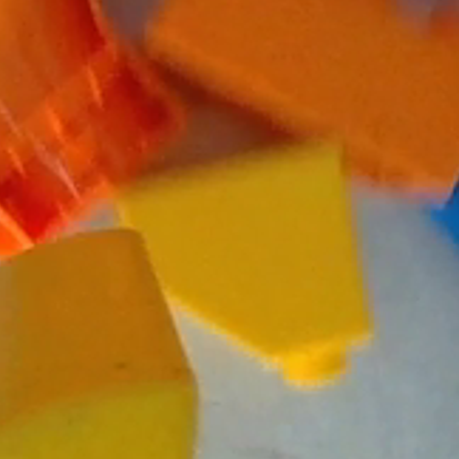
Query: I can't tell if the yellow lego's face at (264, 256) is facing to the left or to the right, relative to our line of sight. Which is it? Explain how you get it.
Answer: Normal (right, down, forward): [0.18, 0.04, -0.98]
Result: Right.
